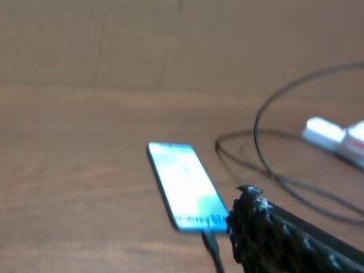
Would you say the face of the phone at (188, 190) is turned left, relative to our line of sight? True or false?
False.
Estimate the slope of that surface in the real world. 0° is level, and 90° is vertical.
1 degree.
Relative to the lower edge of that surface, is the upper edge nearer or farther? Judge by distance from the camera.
Farther.
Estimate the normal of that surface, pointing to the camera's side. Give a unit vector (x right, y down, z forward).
x=0.27, y=-0.81, z=-0.53
